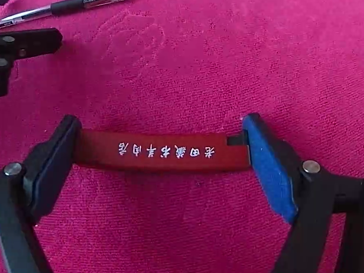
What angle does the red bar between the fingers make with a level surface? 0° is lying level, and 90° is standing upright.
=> 7°
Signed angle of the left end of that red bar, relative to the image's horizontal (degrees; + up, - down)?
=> 2
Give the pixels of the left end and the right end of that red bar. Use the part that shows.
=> x=74, y=146 and x=250, y=153
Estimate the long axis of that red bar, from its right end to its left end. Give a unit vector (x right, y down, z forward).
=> (-1.00, -0.02, -0.04)
